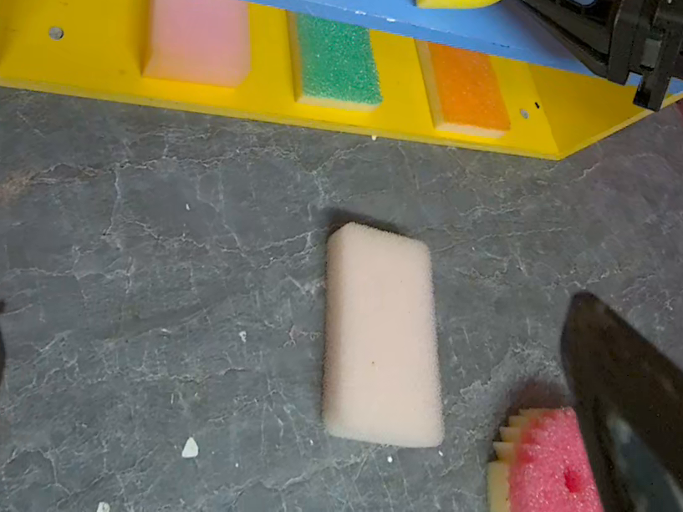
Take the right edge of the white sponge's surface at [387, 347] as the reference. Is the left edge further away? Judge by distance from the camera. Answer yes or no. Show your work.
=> Normal (right, down, forward): [0.45, -0.24, -0.86]
Result: No
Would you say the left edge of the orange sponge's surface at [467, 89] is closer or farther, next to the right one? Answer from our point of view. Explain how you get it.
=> Normal (right, down, forward): [0.42, -0.20, -0.88]
Result: Closer
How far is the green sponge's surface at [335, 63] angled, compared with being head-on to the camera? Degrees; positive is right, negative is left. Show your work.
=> Normal (right, down, forward): [0.47, -0.22, -0.85]
Result: 31
